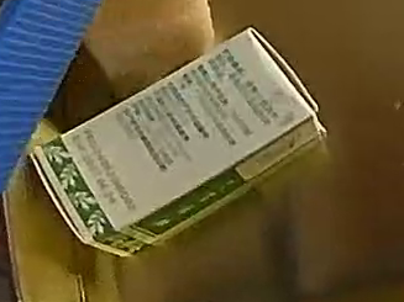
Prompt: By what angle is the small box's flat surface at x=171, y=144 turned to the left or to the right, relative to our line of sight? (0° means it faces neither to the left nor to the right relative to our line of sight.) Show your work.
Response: Normal (right, down, forward): [-0.16, -0.19, -0.97]
Result: left by 12°

